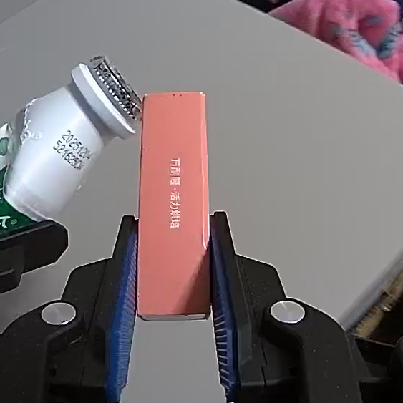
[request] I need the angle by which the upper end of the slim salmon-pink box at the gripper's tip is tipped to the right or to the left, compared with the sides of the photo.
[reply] 1° to the right
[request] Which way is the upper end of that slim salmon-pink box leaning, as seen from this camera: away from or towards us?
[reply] Away from us
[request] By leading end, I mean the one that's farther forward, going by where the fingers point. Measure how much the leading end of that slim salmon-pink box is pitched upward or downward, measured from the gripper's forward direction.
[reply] 44° upward
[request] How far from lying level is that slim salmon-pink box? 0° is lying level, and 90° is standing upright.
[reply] 11°
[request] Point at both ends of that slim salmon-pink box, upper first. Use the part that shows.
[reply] (174, 91) and (170, 320)
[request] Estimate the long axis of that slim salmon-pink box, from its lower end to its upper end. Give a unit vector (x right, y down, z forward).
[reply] (-0.01, -0.94, 0.35)
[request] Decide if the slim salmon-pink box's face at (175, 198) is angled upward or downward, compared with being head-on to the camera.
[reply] Upward
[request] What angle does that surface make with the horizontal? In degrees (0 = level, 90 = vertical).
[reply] 17°
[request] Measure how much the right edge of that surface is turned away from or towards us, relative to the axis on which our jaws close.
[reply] 3° towards us
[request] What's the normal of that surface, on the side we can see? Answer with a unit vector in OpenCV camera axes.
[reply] (0.01, -0.35, -0.94)
